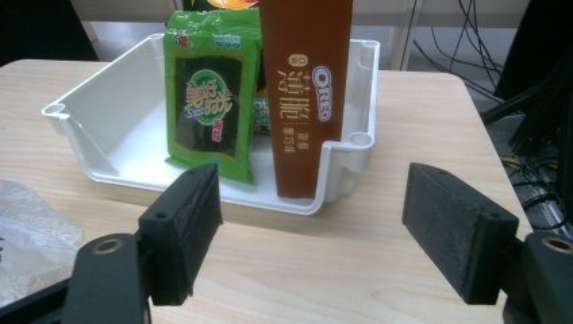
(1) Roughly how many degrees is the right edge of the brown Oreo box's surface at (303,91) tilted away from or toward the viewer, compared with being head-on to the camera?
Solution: Toward by 6°
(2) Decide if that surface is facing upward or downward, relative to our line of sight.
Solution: Down
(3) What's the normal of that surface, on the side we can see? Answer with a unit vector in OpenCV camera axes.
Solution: [-0.14, 0.65, -0.75]
